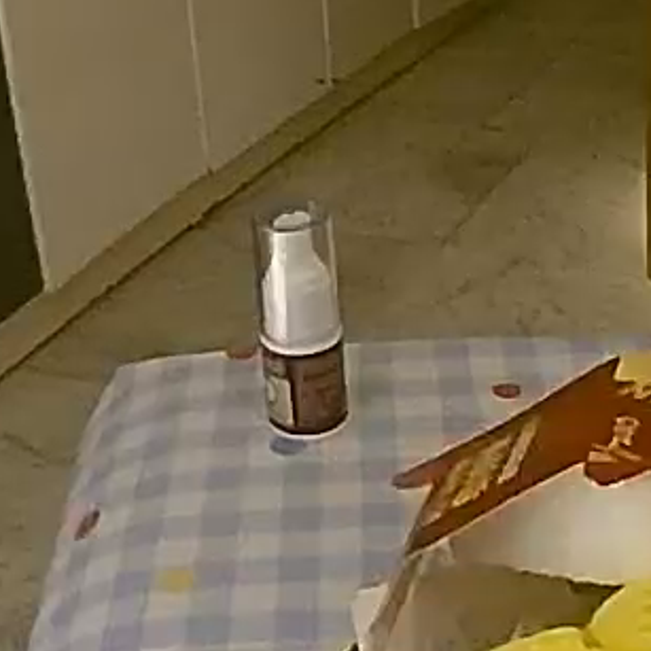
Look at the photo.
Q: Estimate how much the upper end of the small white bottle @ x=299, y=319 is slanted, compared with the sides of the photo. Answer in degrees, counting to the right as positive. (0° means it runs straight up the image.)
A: -4
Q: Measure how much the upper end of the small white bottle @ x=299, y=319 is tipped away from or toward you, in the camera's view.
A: toward me by 20°
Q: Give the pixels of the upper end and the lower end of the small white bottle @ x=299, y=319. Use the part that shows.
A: x=291, y=203 and x=308, y=435
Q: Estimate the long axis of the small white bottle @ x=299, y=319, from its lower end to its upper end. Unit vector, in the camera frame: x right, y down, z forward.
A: x=-0.06, y=-0.94, z=-0.34
